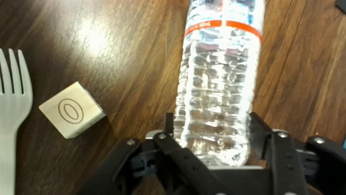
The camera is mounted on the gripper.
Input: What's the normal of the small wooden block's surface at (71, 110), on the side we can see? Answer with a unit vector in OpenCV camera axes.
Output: (0.22, -0.12, -0.97)
